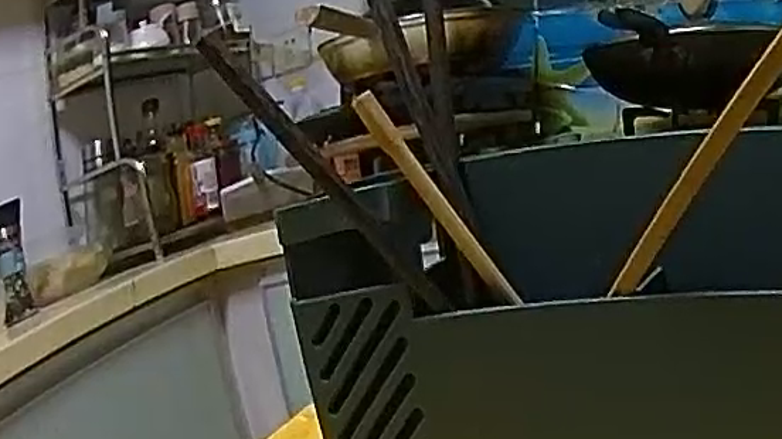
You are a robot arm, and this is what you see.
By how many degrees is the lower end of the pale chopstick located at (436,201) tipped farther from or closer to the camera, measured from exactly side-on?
farther from the camera by 5°
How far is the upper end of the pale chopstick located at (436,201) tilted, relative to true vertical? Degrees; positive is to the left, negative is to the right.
28
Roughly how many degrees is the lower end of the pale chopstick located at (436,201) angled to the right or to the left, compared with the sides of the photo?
to the right by 37°
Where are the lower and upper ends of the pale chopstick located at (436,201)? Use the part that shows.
(516,308) and (357,95)
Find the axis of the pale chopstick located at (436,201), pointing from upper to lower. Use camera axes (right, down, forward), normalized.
[0.62, 0.79, 0.06]
